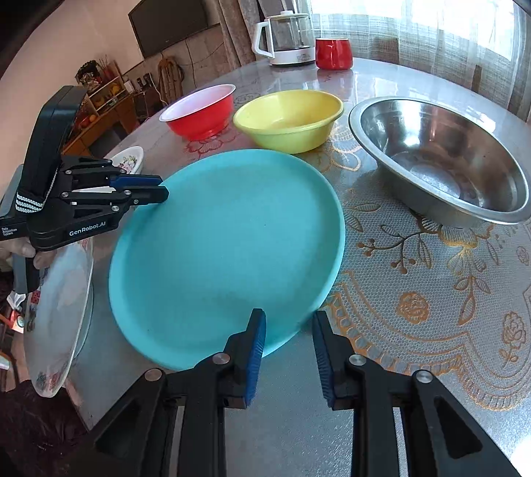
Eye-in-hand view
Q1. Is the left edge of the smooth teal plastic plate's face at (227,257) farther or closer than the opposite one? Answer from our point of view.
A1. Farther

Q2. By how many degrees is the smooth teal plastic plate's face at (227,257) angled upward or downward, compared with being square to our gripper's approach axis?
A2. Upward by 42°

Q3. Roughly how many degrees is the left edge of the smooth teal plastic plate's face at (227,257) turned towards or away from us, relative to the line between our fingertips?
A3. Away from us by 8°

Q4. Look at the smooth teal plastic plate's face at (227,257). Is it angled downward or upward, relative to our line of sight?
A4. Upward

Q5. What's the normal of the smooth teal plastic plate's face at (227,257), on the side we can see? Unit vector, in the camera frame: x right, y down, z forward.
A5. (-0.22, -0.53, -0.82)

